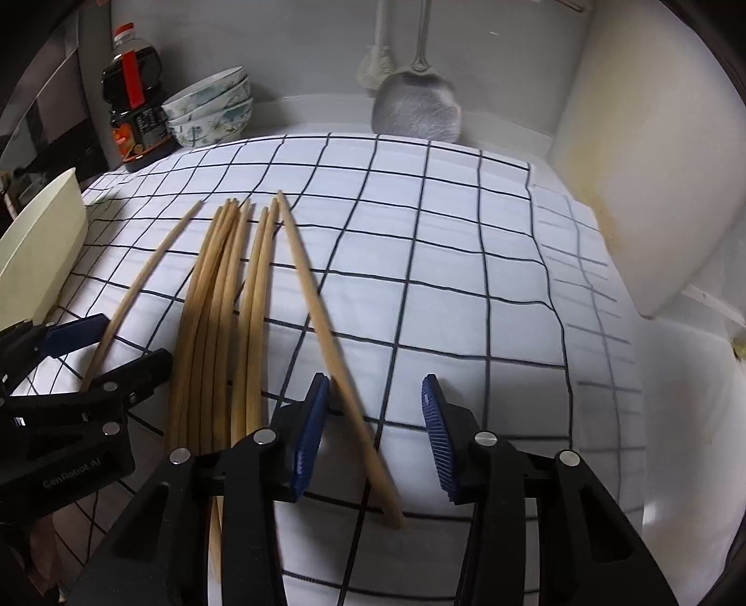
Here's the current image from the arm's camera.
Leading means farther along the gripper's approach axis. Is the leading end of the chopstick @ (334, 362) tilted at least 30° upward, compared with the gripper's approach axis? yes
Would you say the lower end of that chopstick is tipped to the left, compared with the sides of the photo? no
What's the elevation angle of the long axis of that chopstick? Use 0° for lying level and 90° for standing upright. 0°
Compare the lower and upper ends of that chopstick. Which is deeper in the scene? upper
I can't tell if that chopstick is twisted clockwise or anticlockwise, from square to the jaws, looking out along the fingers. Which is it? anticlockwise
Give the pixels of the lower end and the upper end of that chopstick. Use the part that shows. (402, 527) and (280, 190)
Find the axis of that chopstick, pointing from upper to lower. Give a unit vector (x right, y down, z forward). x=0.36, y=0.76, z=-0.54
